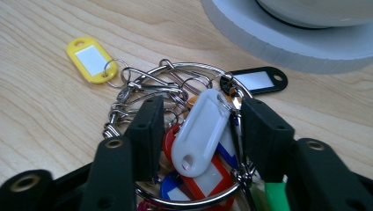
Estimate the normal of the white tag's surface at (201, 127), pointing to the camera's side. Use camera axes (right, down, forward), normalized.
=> (0.11, -0.42, -0.90)
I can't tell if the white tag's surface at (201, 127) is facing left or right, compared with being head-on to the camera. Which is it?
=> right
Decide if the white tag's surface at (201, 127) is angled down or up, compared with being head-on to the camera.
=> up
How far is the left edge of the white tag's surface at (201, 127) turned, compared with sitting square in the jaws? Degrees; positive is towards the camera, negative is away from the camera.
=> 6
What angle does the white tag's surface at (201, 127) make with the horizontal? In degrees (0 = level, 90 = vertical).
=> 4°
